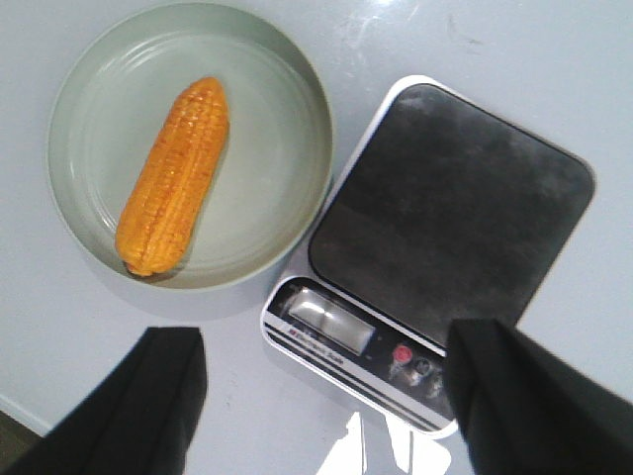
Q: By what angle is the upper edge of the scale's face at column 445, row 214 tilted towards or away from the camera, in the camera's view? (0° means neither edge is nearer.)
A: 3 degrees away.
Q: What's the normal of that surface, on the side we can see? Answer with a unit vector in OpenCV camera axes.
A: [-0.07, -0.01, -1.00]
